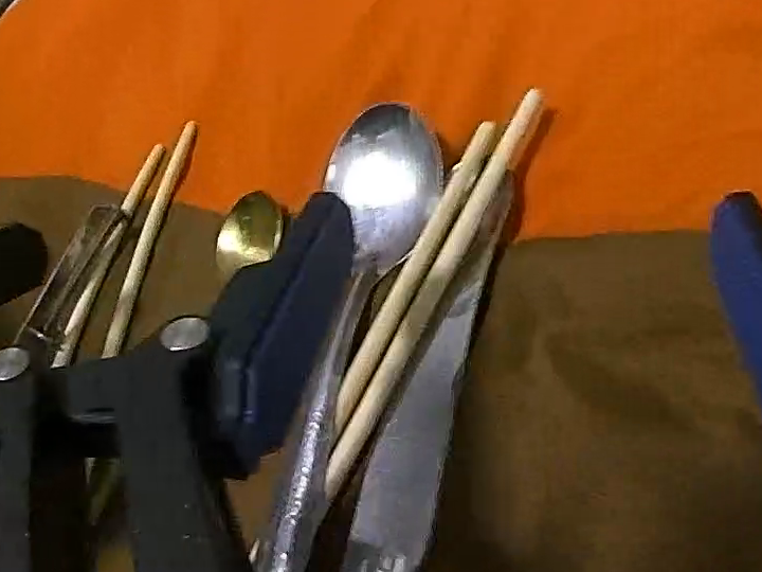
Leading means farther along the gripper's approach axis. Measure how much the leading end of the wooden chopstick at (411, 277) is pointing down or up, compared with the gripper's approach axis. up by 30 degrees
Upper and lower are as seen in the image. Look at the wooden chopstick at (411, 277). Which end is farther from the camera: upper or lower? the upper end
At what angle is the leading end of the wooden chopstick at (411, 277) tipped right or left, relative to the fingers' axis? right by 24 degrees
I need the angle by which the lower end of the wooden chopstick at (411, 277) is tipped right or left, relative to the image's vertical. left by 28 degrees
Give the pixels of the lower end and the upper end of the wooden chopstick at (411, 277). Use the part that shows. (329, 429) and (493, 122)
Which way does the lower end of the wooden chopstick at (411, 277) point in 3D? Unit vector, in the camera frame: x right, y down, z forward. (-0.47, 0.84, -0.27)
